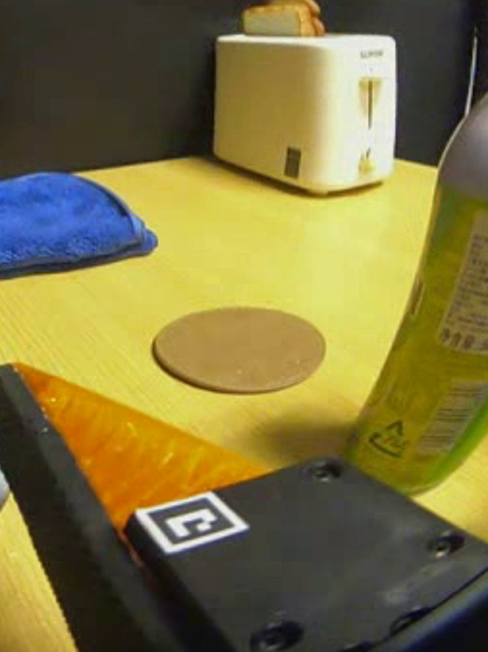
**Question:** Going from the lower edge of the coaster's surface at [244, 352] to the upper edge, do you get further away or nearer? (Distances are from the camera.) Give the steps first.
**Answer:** Normal (right, down, forward): [0.12, -0.87, -0.48]
Result: further away

